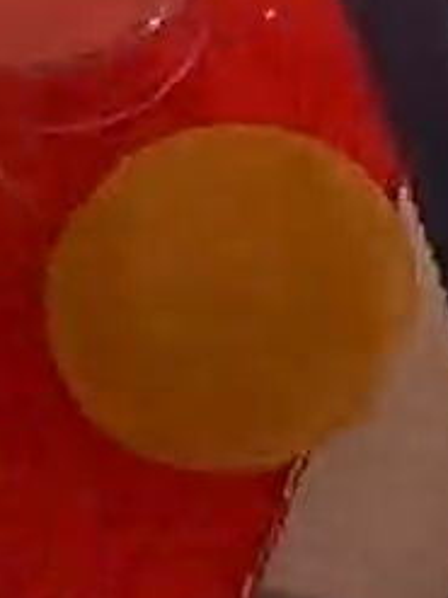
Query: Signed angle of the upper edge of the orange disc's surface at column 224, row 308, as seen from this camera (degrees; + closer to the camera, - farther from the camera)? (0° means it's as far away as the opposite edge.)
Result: 0
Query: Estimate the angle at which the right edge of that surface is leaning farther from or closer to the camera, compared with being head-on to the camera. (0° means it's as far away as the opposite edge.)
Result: closer by 1 degree
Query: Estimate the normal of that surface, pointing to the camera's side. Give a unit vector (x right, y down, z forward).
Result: [-0.02, 0.00, -1.00]
